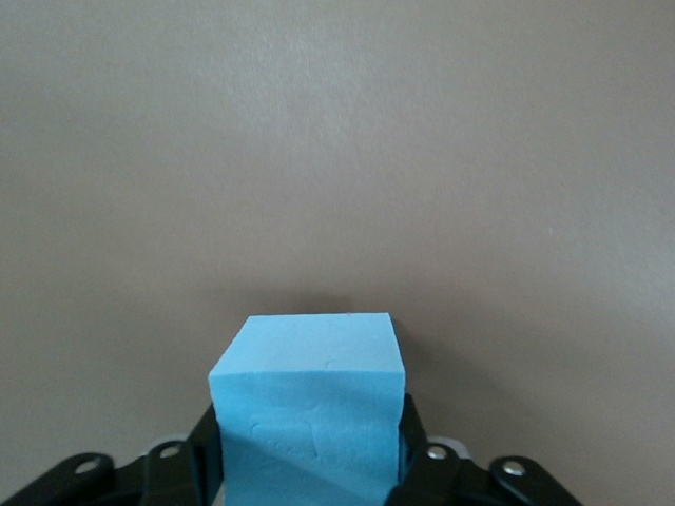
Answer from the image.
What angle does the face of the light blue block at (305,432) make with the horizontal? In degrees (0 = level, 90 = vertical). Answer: 4 degrees
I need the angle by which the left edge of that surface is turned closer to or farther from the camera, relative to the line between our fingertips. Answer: closer by 1 degree
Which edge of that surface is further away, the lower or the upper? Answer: lower
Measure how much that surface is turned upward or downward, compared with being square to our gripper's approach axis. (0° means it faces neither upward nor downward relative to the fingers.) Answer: down by 3 degrees
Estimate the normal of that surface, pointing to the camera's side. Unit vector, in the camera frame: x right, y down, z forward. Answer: [0.01, 0.13, -0.99]
